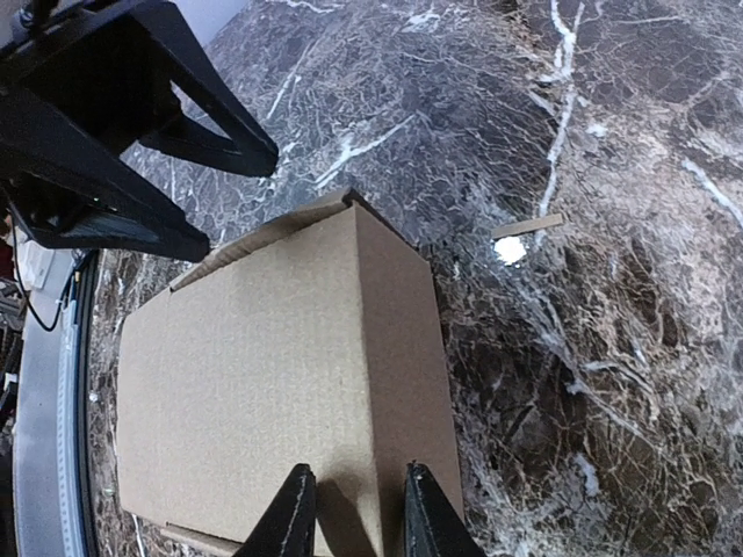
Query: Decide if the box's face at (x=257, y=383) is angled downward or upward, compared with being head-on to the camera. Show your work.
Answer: Normal (right, down, forward): x=-0.53, y=-0.32, z=-0.79
Result: upward
